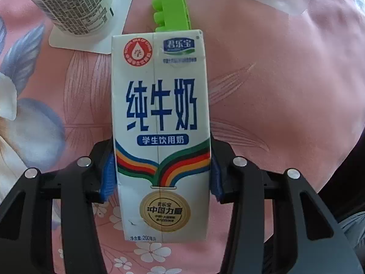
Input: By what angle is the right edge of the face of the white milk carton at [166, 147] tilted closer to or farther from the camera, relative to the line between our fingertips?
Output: closer by 4 deg
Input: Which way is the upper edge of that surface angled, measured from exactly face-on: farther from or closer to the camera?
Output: closer
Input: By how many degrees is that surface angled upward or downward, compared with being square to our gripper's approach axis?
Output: up by 24 deg
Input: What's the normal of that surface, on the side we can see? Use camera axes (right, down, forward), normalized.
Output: (0.05, 0.16, -0.99)
